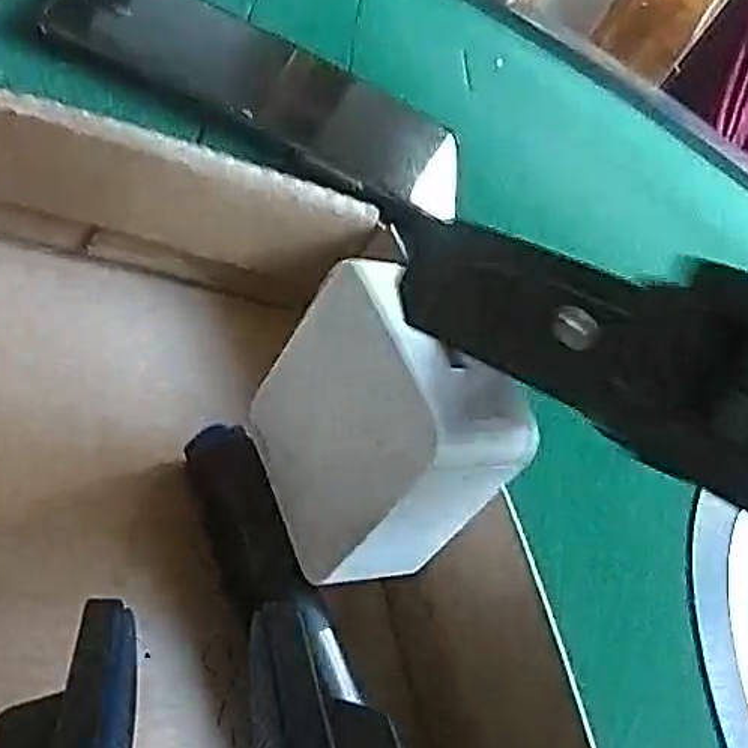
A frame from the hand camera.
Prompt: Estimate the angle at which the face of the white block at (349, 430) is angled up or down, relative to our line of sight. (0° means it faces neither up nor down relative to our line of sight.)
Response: Down by 2 degrees

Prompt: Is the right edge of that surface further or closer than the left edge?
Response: Closer

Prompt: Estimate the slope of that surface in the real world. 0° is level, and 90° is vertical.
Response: 89 degrees

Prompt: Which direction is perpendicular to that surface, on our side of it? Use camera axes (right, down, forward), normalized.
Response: (-0.73, -0.01, -0.68)

